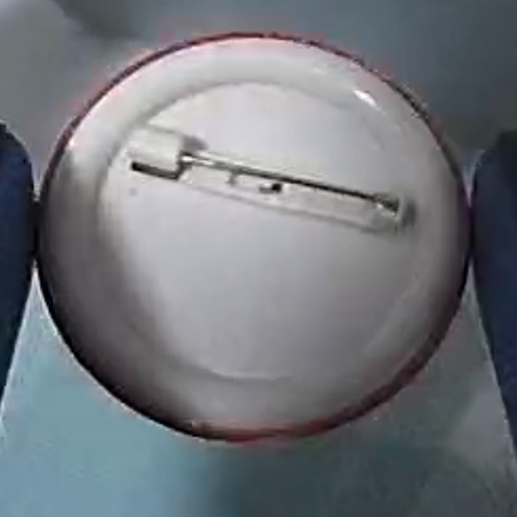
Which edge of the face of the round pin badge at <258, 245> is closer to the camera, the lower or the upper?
lower
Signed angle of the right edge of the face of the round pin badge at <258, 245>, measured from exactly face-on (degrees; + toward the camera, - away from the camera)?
3
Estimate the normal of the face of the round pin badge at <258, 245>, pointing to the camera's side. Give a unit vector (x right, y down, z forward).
[-0.05, -0.20, -0.98]
